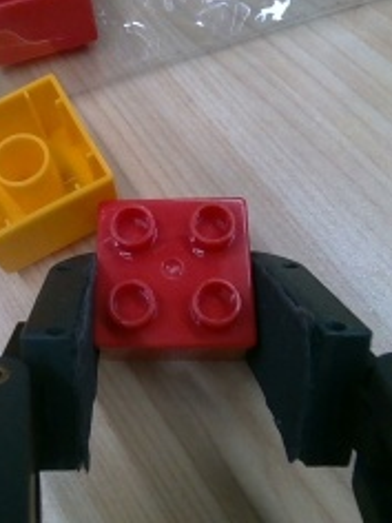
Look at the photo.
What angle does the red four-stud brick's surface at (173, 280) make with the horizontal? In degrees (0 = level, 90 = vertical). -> 4 degrees.
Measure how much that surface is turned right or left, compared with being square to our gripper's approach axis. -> Left by 3 degrees.
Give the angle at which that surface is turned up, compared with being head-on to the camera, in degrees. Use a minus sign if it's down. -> 13
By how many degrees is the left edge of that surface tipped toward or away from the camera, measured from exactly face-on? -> Toward by 3 degrees.
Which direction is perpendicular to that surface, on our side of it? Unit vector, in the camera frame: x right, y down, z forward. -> x=0.09, y=-0.27, z=-0.96
